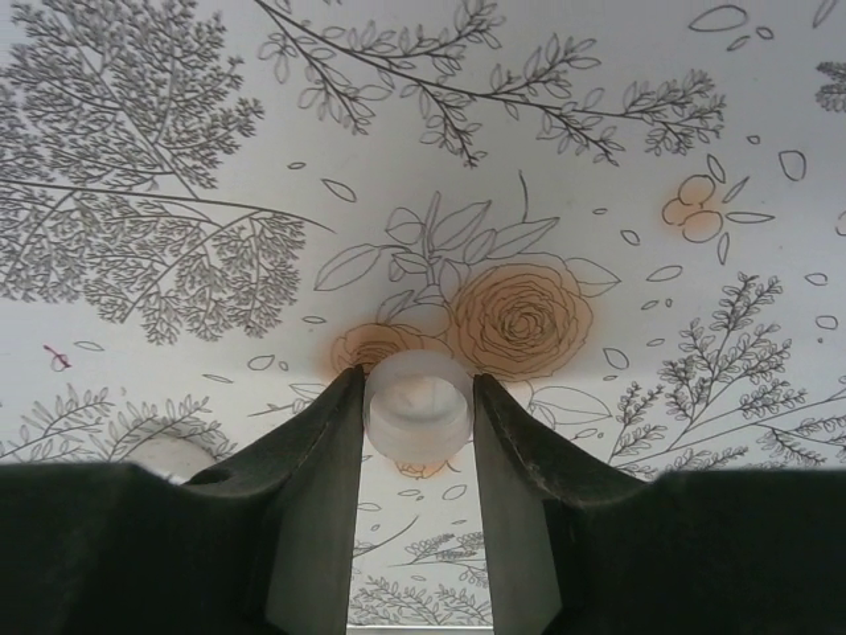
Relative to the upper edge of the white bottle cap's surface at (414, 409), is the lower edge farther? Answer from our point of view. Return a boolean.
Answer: true
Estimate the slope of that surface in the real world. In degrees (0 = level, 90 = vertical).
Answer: 10 deg
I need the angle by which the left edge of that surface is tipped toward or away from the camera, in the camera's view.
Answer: 0 deg
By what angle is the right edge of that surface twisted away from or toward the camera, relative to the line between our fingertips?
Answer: 1 deg away
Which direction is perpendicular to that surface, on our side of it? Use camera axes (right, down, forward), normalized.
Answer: x=0.02, y=0.36, z=-0.93
